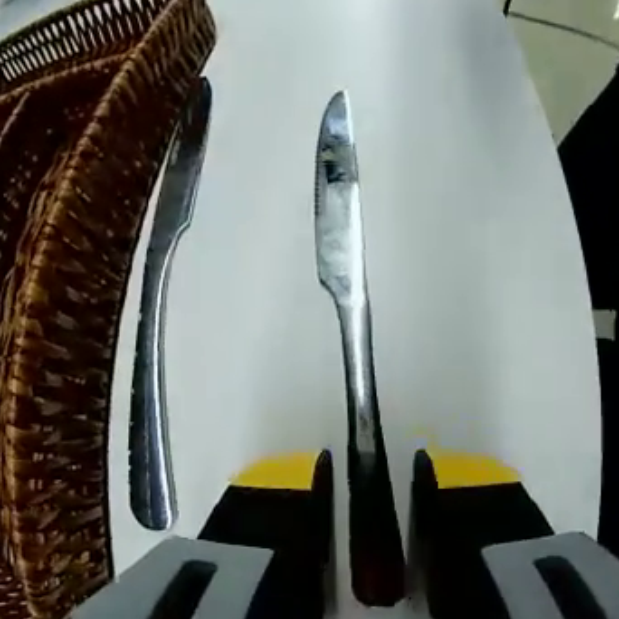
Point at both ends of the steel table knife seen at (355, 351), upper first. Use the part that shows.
(328, 94) and (385, 606)
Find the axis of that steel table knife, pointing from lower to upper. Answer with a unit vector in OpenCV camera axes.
[-0.07, -0.95, 0.31]
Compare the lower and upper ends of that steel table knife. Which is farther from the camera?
Upper
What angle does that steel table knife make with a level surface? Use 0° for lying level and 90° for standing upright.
1 deg
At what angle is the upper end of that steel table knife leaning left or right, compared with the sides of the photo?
6 deg left
